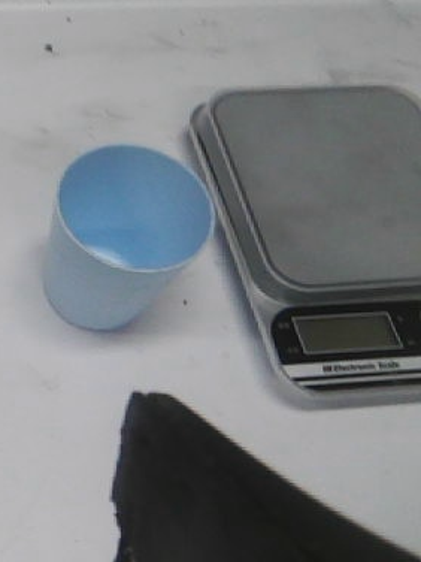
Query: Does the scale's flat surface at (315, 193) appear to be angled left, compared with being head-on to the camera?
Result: No
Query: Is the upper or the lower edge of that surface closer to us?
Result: Lower
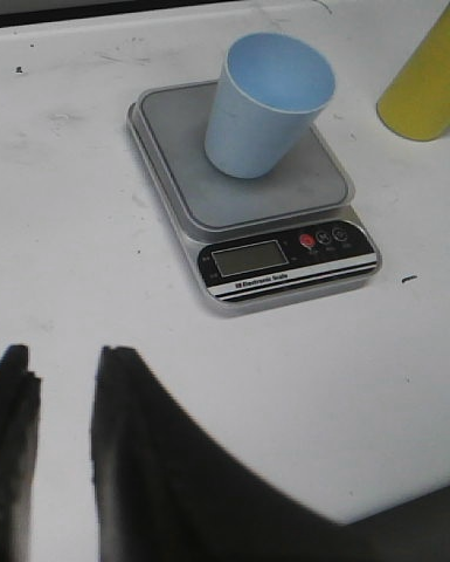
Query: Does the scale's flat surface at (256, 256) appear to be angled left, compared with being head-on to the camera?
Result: No
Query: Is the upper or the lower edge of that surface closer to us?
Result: Lower
